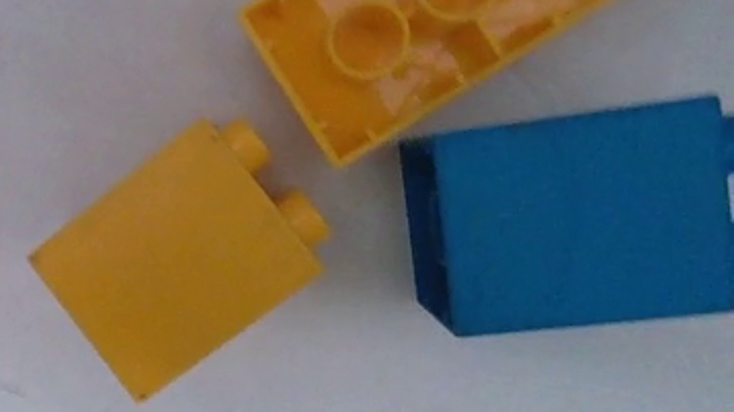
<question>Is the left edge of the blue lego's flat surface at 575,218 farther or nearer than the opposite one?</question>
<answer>Nearer.</answer>
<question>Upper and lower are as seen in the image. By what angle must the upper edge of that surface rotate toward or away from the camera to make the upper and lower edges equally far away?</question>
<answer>Turn it 4° away from the camera.</answer>
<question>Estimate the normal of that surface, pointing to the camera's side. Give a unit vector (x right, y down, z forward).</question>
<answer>[0.13, 0.04, -0.99]</answer>
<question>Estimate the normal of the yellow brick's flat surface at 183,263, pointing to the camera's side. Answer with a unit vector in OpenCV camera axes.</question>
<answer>[0.13, 0.06, -0.99]</answer>
